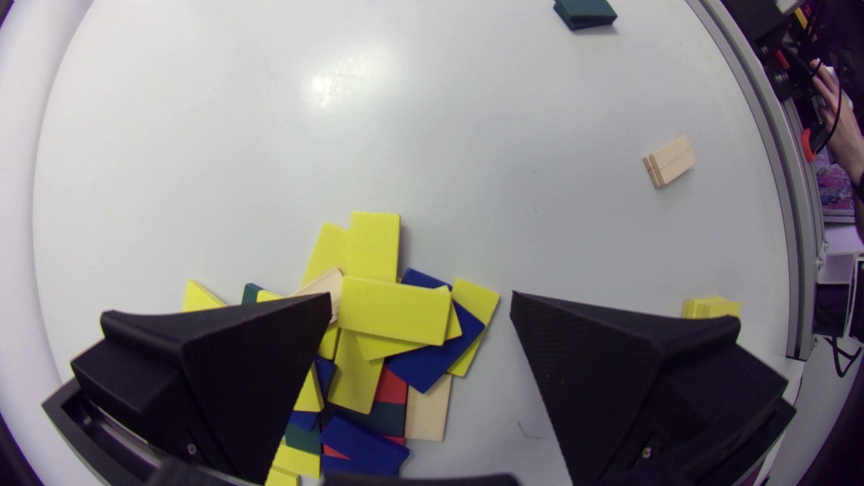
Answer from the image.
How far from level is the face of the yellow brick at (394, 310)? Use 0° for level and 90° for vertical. 2 degrees
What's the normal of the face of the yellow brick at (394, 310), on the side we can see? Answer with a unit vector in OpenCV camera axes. x=0.04, y=-0.05, z=-1.00
